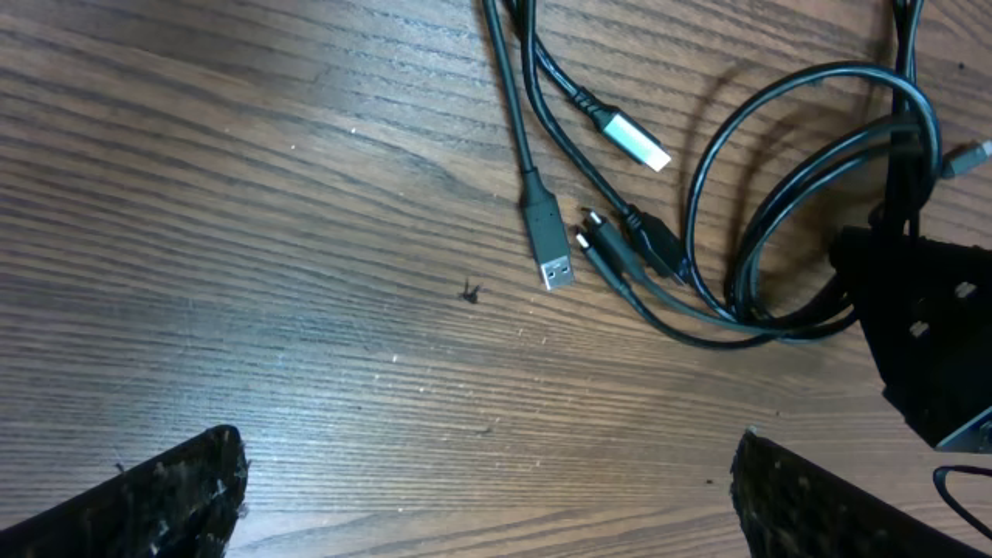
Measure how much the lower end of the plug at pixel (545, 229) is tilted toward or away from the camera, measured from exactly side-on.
22° away from the camera
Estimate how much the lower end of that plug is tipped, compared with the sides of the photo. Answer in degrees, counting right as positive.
15
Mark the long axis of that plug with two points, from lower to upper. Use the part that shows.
(560, 288) and (529, 169)
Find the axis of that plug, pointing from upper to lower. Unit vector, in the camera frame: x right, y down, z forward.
x=0.28, y=0.86, z=0.43
